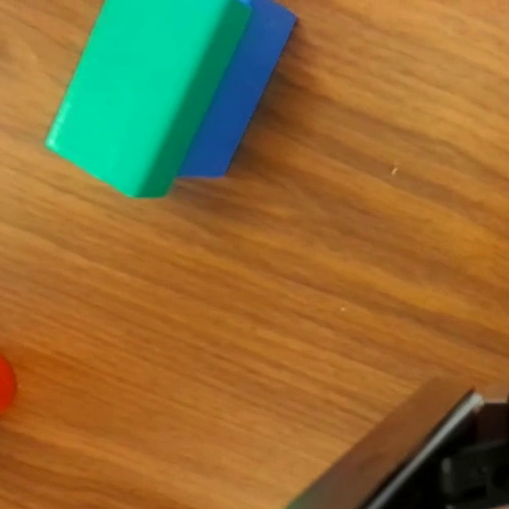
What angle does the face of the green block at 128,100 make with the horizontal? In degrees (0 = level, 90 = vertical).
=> 2°
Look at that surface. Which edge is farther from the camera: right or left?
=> The left edge
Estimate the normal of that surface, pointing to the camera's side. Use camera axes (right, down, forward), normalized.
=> (-0.45, 0.12, -0.89)
